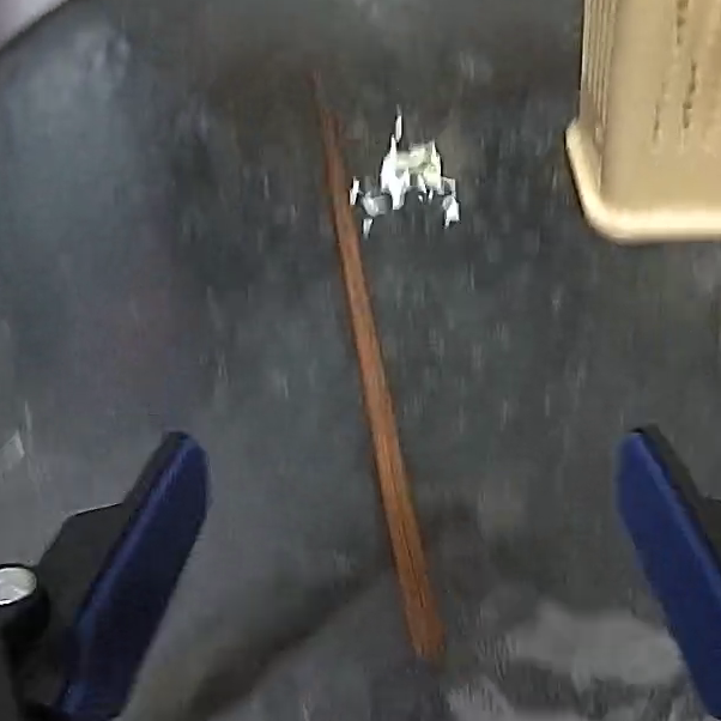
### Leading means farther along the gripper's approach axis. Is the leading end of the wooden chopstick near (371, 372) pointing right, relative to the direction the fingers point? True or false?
False.

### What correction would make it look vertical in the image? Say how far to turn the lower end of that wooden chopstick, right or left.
Turn it 11 degrees left.

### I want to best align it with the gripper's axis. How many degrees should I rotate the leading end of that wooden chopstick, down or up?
Turn it 27 degrees down.

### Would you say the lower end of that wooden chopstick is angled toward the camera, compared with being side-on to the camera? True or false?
True.

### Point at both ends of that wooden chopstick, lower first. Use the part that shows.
(432, 662) and (318, 80)

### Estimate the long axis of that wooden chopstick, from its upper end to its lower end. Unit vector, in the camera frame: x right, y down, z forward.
(0.14, 0.77, -0.62)

